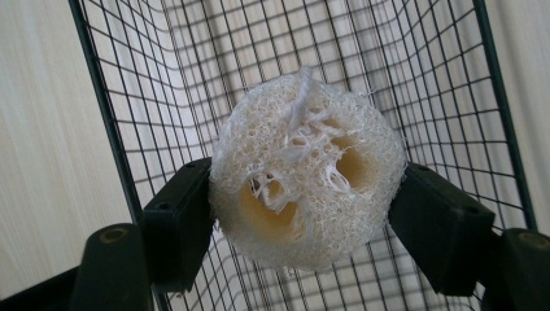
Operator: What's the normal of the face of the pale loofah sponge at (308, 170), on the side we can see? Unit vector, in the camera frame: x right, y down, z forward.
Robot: [0.12, 0.14, -0.98]
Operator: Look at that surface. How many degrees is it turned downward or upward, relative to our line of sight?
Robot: 11° down.
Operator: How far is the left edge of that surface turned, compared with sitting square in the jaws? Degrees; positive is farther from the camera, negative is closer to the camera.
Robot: -6
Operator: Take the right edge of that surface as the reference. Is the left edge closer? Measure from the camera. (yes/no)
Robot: Yes.
